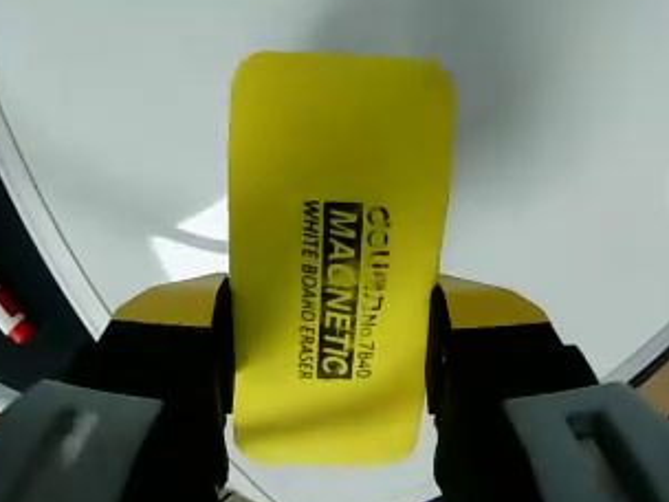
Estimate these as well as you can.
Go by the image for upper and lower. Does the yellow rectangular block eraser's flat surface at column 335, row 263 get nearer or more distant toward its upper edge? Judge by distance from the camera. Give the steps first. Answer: Normal (right, down, forward): [0.02, 0.27, -0.96]
Result: Nearer
